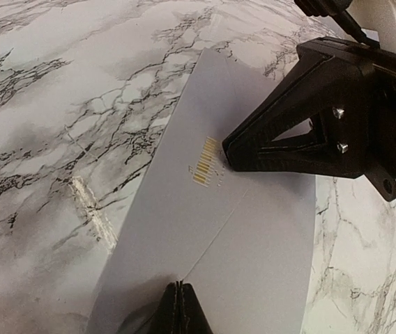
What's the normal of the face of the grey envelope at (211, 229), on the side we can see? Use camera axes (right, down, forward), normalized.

x=0.32, y=-0.45, z=-0.84

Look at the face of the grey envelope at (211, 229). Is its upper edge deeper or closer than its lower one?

deeper

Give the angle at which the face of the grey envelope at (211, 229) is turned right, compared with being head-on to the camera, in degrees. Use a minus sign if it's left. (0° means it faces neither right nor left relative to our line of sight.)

22

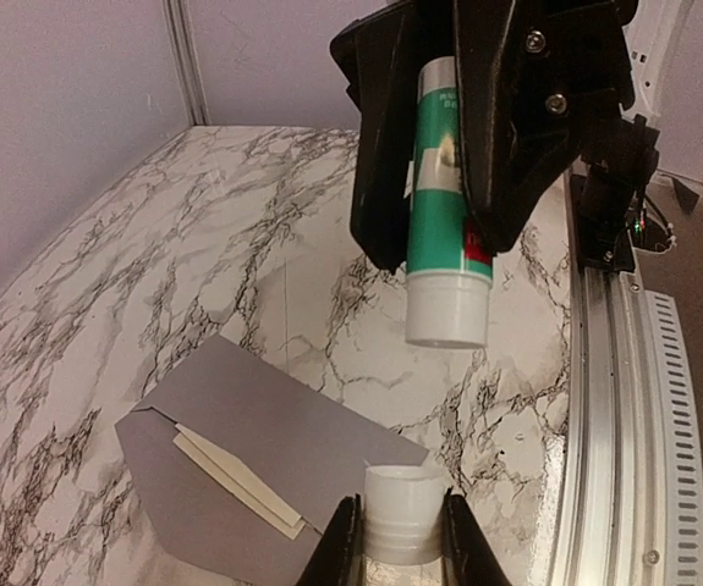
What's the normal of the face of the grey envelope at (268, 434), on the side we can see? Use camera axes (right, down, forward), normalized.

x=-0.08, y=-0.69, z=-0.72

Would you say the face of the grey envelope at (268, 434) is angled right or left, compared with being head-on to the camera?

left

